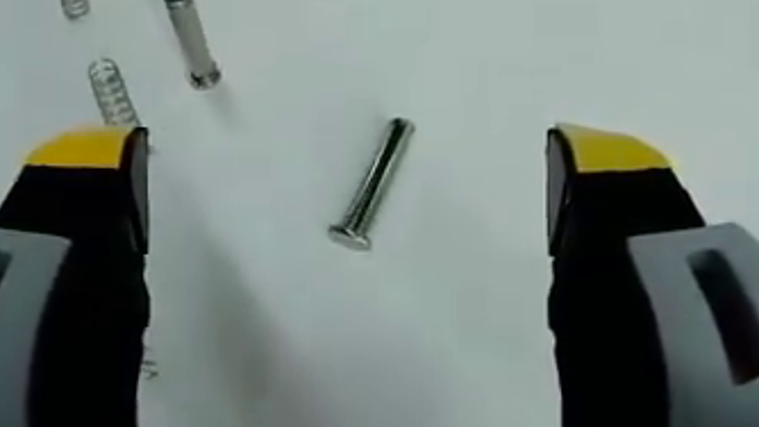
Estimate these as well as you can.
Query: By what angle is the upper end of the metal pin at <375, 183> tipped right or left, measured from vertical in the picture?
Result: 25° right
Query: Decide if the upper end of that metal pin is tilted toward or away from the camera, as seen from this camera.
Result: Away
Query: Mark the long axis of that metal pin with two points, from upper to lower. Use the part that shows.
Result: <403, 118> and <345, 246>
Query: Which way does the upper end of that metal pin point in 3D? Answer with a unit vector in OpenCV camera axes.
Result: (0.36, -0.87, 0.33)
